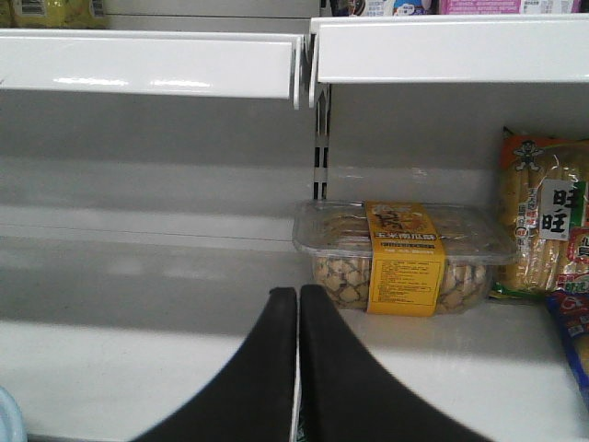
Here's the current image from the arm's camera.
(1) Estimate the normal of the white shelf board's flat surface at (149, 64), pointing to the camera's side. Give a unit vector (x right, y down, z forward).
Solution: (-0.09, 0.09, -0.99)
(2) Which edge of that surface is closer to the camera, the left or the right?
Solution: Right.
